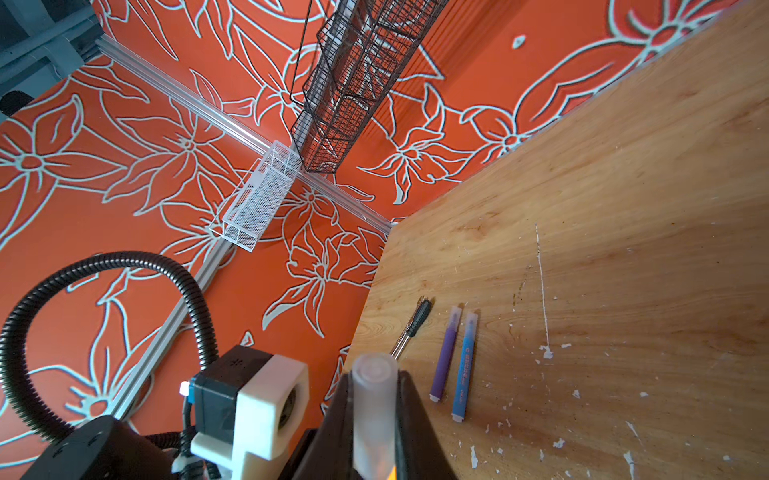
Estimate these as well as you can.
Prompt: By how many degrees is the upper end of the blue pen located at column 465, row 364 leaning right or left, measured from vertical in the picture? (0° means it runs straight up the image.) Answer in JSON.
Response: {"direction": "right", "degrees": 8}

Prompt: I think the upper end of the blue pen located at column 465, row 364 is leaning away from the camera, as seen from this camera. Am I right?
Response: yes

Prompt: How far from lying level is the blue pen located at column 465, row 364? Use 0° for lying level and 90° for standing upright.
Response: 0°

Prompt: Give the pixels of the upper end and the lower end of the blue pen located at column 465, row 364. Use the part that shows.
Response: column 473, row 313 and column 457, row 422

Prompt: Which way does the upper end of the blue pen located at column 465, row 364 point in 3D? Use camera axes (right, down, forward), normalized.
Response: x=0.30, y=-0.82, z=0.48

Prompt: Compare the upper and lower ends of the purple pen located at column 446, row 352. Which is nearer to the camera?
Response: lower

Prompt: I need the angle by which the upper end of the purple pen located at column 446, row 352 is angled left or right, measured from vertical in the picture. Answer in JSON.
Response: {"direction": "right", "degrees": 13}

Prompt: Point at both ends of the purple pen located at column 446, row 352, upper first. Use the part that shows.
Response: column 457, row 306 and column 434, row 401

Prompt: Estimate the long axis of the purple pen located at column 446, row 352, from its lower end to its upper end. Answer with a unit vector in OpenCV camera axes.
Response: x=0.35, y=-0.85, z=0.40

